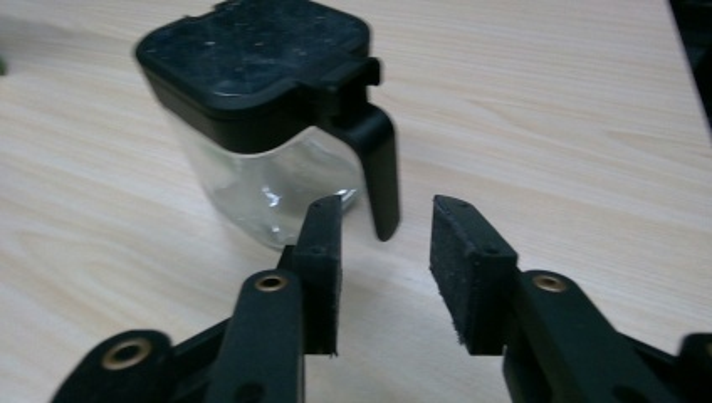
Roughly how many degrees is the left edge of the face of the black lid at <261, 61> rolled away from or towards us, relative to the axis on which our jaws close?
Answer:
2 degrees away from us
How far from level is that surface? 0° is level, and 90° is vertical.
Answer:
3 degrees
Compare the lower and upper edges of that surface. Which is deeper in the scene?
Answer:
The upper edge
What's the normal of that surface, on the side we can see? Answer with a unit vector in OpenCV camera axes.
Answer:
[-0.02, -0.59, -0.80]
